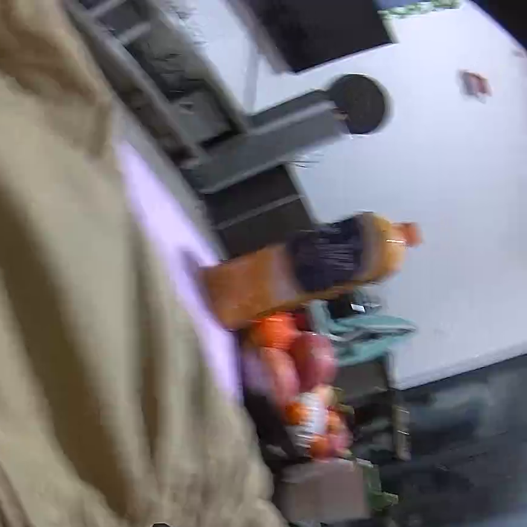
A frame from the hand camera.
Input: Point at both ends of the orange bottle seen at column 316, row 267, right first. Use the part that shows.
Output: column 419, row 231 and column 210, row 306
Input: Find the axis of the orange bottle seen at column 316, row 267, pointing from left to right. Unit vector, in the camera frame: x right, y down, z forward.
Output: x=0.92, y=-0.38, z=-0.10
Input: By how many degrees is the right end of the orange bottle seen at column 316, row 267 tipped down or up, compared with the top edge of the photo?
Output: 20° up
